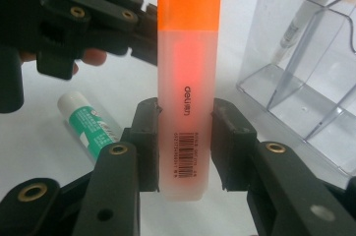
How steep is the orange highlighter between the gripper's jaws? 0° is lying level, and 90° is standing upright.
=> 48°
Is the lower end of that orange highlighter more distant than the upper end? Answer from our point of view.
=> Yes
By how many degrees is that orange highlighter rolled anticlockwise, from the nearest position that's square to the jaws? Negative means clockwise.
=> 0
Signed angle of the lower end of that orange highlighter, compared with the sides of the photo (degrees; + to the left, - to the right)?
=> 1
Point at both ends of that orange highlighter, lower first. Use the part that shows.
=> (183, 201) and (187, 0)
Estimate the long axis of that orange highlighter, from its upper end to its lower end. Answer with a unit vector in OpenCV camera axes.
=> (-0.01, 0.97, 0.23)
